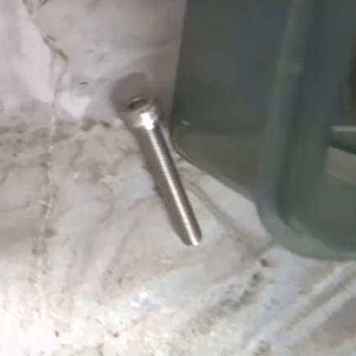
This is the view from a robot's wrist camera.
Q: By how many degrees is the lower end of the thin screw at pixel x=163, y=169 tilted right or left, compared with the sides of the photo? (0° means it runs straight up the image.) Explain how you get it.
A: Ends: lower x=193, y=245; upper x=135, y=96
Result: right by 21 degrees
